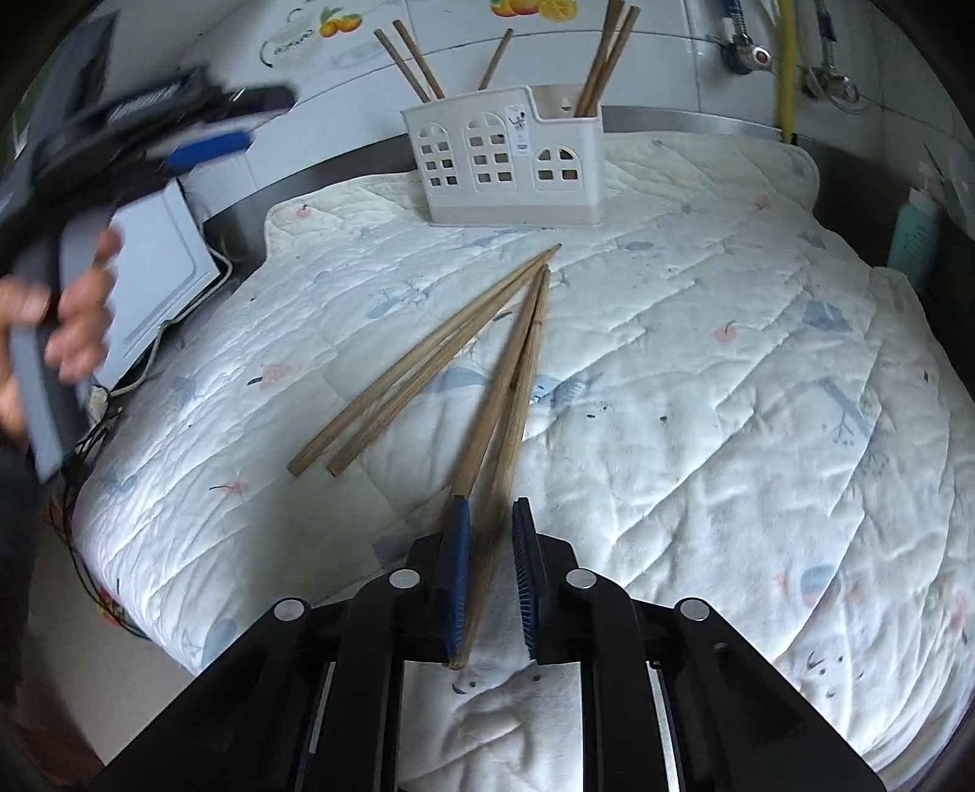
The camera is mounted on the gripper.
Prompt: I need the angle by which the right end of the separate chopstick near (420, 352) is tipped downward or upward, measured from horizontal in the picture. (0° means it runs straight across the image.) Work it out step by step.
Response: Ends: right (560, 245); left (289, 471)
Result: 40° up

